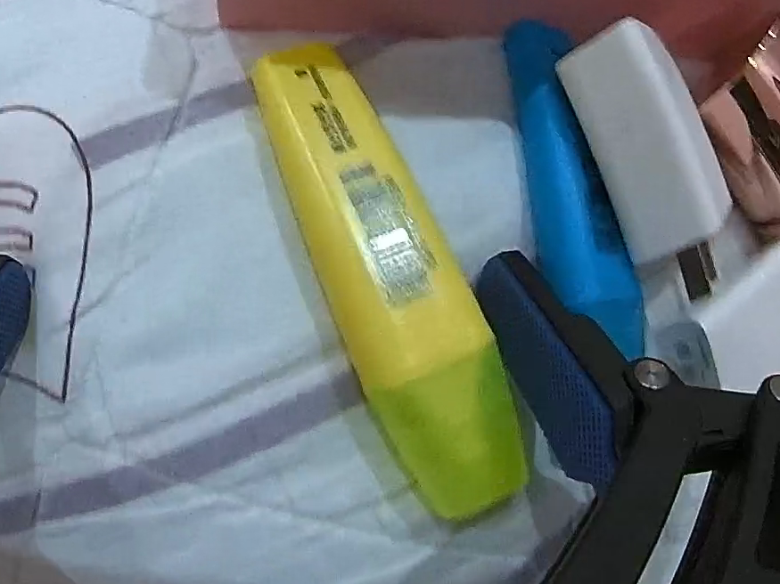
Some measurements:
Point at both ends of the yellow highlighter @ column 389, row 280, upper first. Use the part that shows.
column 281, row 48 and column 487, row 509

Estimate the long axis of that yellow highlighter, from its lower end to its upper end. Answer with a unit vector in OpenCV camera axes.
x=-0.41, y=-0.91, z=0.09

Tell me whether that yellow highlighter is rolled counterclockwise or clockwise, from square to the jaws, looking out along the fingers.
CCW

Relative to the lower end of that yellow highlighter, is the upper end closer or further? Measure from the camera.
further

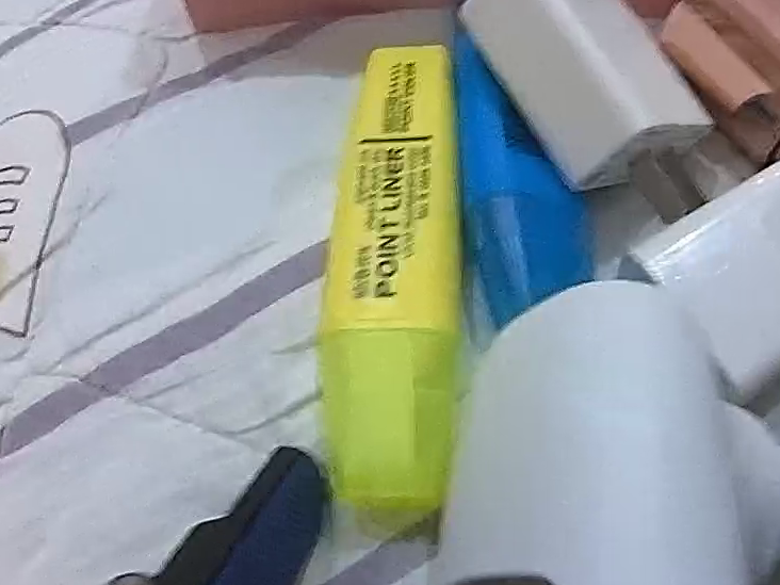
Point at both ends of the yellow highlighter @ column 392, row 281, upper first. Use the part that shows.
column 409, row 43 and column 391, row 520

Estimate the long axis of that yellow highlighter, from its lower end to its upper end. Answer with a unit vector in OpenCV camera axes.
x=0.04, y=-0.89, z=0.46

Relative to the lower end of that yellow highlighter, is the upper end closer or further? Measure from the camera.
further

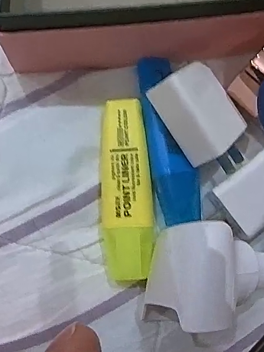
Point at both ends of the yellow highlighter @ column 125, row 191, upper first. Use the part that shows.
column 119, row 99 and column 131, row 282

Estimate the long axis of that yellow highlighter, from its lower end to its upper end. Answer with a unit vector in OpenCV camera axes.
x=-0.07, y=-0.98, z=0.18

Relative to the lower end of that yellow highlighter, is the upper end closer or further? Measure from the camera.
further

